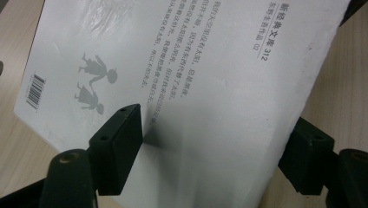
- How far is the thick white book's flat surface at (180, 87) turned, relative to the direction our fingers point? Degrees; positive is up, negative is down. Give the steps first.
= Normal (right, down, forward): [-0.42, -0.08, -0.90]
Fingers: [0.00, -0.30, 0.95]
Result: 22
